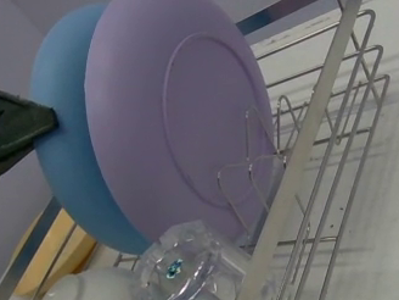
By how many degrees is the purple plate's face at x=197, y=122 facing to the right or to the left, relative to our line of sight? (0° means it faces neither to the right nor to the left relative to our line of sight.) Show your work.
Normal (right, down, forward): x=0.70, y=-0.11, z=-0.71
Result: right by 45 degrees
